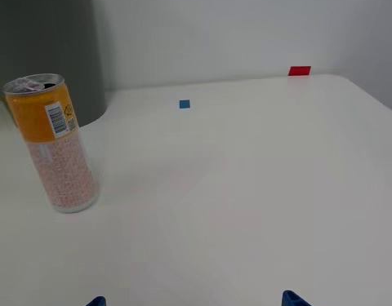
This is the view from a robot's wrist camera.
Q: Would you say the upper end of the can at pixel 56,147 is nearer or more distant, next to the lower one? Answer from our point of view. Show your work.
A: Ends: upper 29,75; lower 80,210
Axis, lower to upper (right, down, forward): x=-0.06, y=-0.86, z=-0.50
Result: nearer
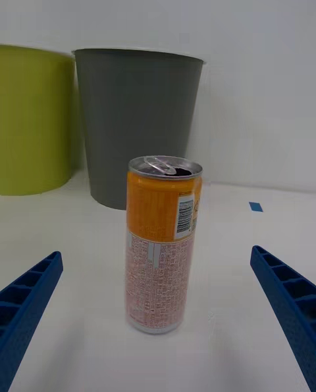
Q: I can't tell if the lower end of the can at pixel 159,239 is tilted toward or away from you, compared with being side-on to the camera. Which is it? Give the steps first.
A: Ends: lower 154,333; upper 164,156
Axis, upper to lower (right, down, forward): x=-0.05, y=0.92, z=0.39
Result: away
